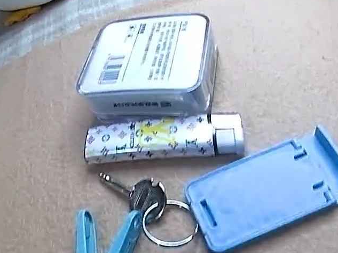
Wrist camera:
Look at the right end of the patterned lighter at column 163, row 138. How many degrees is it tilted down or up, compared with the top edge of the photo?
4 degrees up
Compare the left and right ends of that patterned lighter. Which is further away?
left
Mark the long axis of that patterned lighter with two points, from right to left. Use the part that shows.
column 243, row 135 and column 83, row 147
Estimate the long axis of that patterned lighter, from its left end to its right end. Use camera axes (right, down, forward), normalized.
[0.97, -0.11, -0.22]
